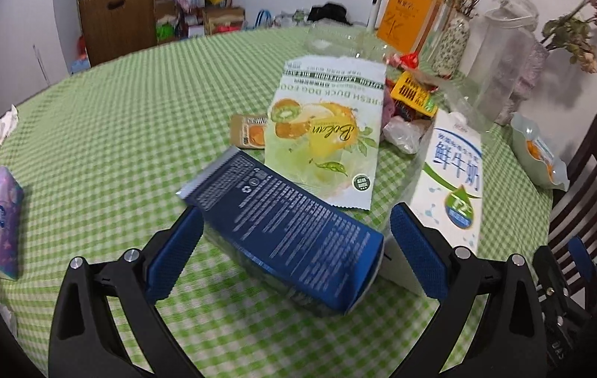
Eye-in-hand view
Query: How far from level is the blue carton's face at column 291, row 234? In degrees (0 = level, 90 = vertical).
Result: 1 degree
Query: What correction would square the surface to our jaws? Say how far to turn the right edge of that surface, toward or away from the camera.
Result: turn it 7 degrees toward the camera
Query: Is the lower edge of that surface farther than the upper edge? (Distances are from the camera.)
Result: no
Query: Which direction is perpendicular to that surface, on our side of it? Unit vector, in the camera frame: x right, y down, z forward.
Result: (0.14, -0.53, -0.84)
